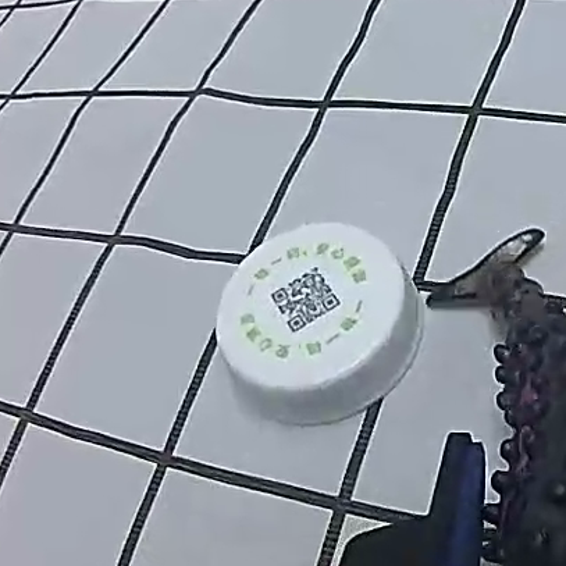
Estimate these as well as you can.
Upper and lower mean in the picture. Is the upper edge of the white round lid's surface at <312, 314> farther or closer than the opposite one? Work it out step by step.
Normal (right, down, forward): (-0.35, -0.55, -0.76)
Result: farther
